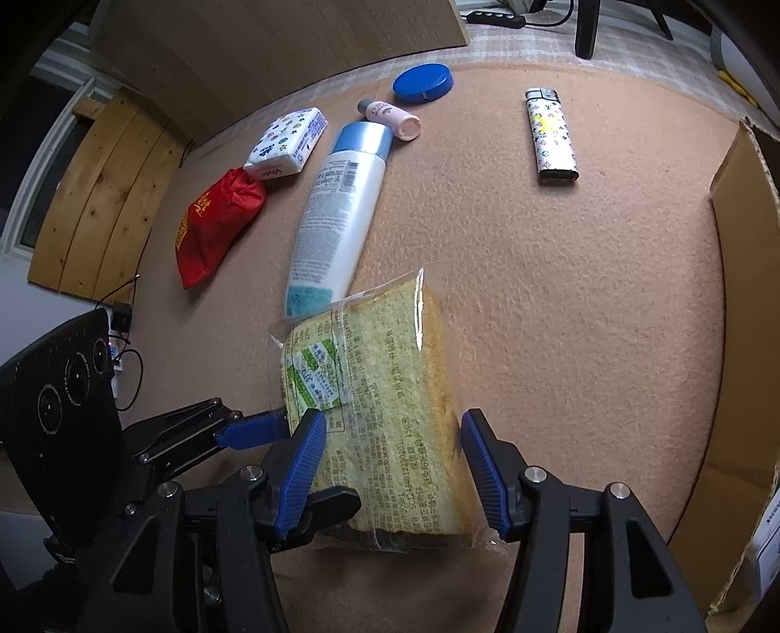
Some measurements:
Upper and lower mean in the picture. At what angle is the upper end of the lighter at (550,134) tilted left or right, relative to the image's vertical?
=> Left by 13°
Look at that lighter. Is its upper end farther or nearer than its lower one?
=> Farther
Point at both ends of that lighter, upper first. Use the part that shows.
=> (537,87) and (559,181)
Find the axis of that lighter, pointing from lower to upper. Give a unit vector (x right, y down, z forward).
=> [0.15, -0.97, 0.18]
